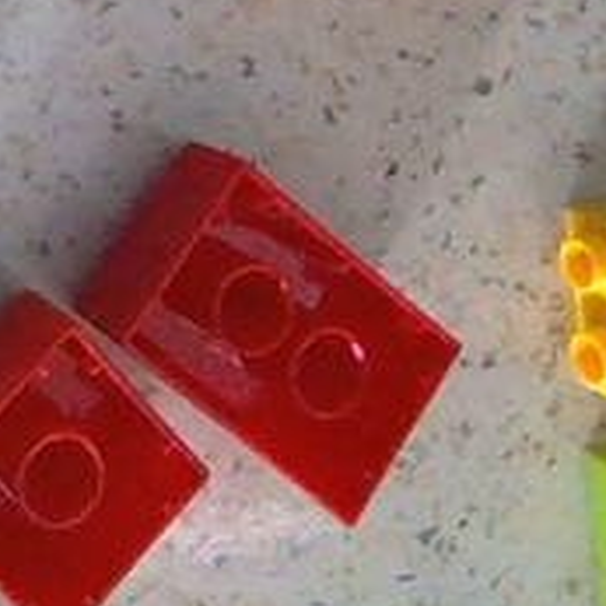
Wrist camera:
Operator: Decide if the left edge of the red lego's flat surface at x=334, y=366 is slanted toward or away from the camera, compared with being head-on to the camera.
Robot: Toward the camera.
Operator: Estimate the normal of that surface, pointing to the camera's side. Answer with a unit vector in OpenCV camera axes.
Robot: (0.45, 0.14, -0.88)
